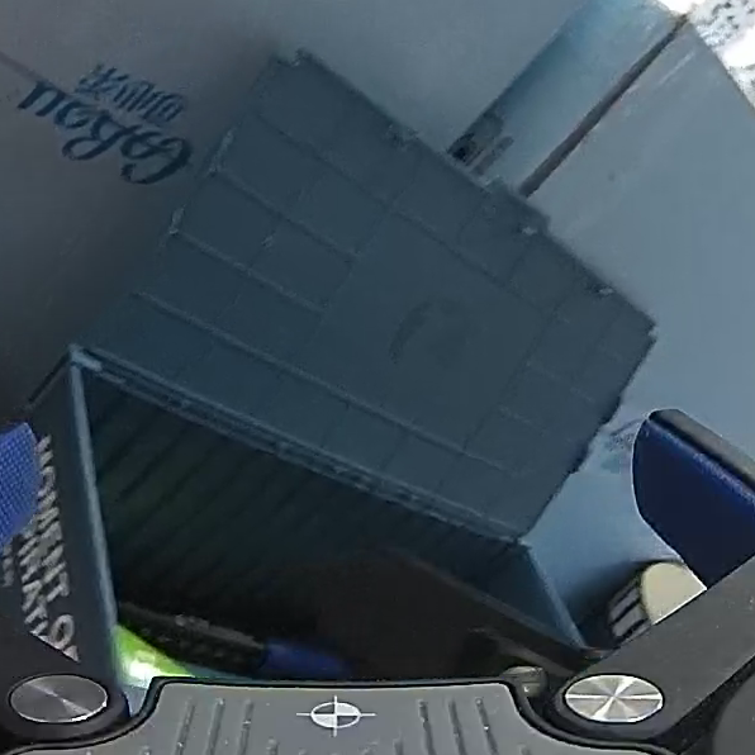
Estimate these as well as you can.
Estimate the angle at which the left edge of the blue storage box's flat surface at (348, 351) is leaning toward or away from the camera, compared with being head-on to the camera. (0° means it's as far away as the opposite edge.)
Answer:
toward by 32°
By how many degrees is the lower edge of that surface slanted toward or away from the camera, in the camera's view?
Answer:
away by 29°
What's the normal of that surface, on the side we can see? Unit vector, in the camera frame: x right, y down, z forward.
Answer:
(0.50, 0.44, -0.74)
